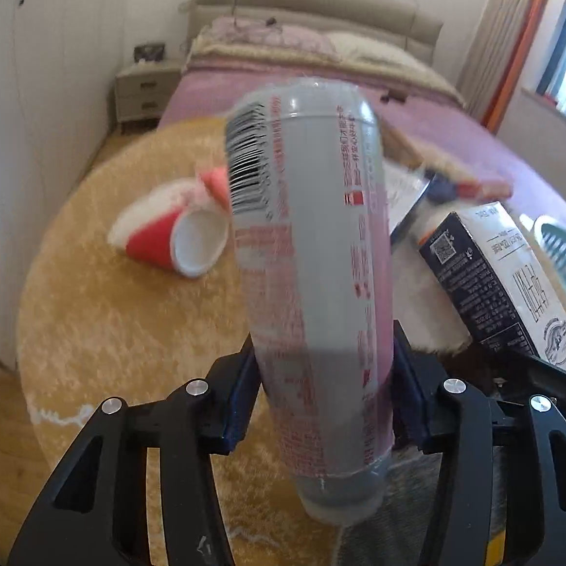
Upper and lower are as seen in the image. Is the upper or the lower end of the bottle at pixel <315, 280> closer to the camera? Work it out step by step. Ends: upper <292, 81>; lower <342, 476>
Axis, lower to upper (right, down, forward): [-0.14, -0.98, -0.16]
Result: The upper end.
